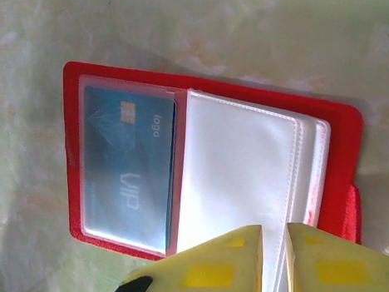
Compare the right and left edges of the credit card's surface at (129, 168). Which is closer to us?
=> right
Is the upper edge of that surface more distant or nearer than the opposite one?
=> nearer
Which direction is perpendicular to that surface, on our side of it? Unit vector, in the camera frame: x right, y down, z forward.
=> (-0.43, 0.27, -0.86)
